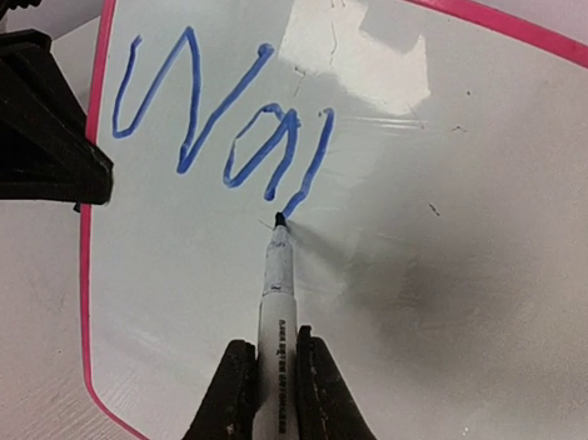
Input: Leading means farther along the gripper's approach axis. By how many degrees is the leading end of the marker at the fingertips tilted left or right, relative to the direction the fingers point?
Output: 1° right
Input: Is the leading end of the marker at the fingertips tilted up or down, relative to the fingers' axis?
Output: down
